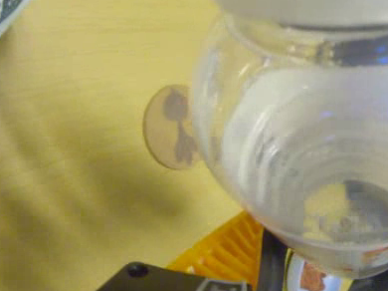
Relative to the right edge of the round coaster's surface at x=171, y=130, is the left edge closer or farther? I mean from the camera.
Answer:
Closer.
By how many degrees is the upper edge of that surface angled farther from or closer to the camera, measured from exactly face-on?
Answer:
3 degrees farther from the camera.
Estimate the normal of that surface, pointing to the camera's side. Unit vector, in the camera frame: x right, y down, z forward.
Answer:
[0.64, -0.01, -0.77]
